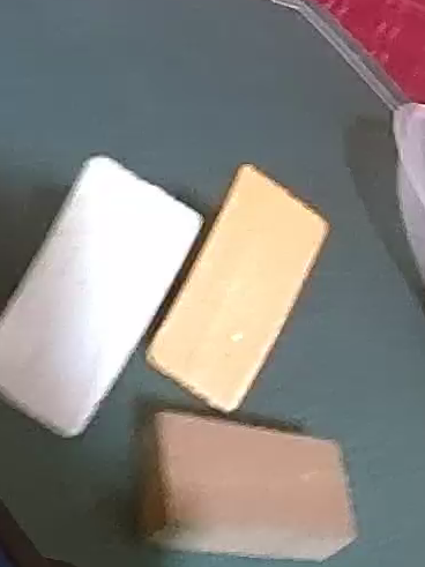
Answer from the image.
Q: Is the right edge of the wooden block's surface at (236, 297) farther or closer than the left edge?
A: farther
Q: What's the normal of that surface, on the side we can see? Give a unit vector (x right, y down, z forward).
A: [0.24, -0.04, -0.97]
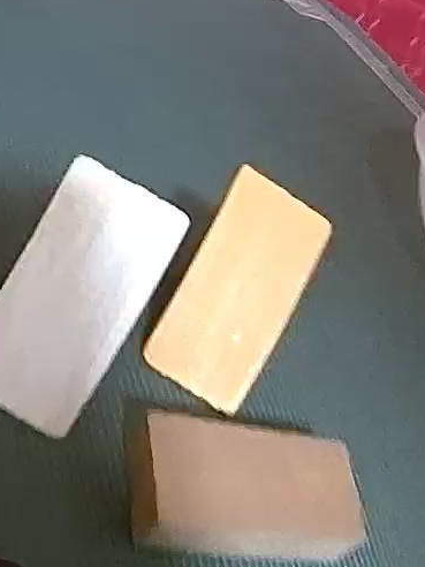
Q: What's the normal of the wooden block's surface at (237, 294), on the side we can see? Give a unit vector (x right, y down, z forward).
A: [0.19, -0.05, -0.98]
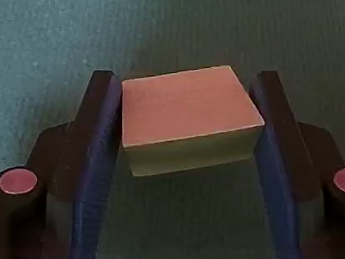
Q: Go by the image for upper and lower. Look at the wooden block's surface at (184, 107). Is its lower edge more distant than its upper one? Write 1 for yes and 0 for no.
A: 0
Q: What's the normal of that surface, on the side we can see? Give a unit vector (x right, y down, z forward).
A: [-0.12, -0.76, -0.64]
